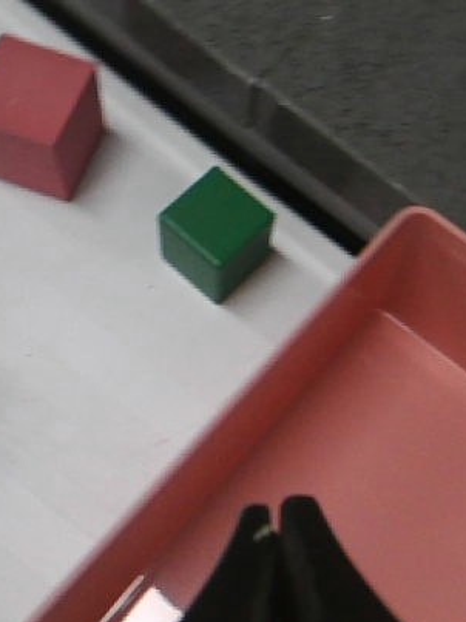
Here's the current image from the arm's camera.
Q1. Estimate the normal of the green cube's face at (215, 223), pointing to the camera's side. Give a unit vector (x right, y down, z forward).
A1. (0.03, -0.37, -0.93)

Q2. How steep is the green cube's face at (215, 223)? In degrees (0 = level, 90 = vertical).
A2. 2°

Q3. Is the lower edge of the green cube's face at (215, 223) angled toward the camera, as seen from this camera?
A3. yes

